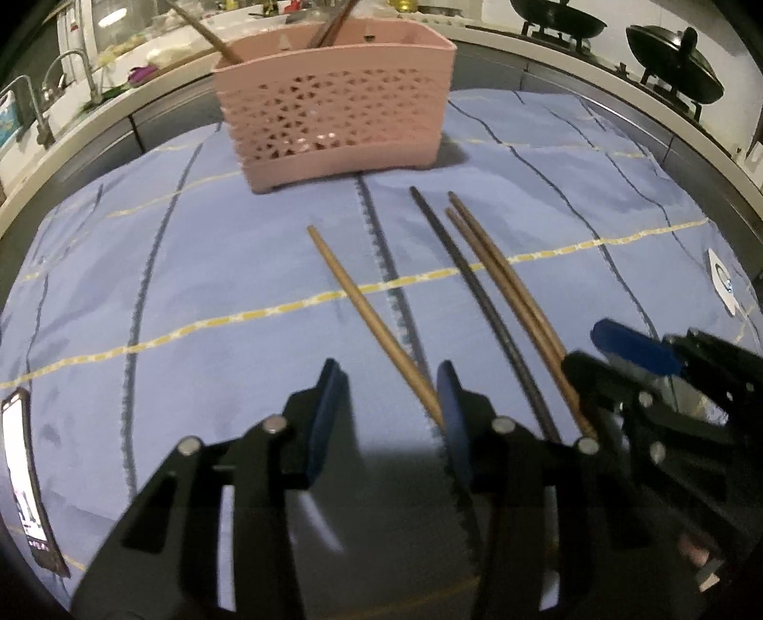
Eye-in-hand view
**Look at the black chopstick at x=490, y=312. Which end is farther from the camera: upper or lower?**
The upper end

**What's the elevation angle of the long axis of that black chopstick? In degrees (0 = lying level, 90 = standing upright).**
0°

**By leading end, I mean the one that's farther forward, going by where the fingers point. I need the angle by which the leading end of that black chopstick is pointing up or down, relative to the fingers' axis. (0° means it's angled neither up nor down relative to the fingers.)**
43° up

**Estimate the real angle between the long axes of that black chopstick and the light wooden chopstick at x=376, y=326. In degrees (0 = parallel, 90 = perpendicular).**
13°

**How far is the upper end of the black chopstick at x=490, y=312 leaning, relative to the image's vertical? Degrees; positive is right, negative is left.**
-30

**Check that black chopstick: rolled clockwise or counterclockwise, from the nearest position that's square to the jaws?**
Counterclockwise

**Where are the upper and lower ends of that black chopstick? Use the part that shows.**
x=410, y=187 and x=555, y=443

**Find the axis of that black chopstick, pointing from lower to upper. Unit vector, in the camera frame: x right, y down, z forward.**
[-0.33, -0.82, 0.47]

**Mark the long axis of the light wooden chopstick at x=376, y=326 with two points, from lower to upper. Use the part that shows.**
x=447, y=424 and x=307, y=226

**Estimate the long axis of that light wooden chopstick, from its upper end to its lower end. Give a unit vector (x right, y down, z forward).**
[0.54, 0.73, -0.42]

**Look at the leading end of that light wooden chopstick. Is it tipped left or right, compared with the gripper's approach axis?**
Left

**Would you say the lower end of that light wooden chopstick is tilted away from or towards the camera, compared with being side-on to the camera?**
Towards the camera

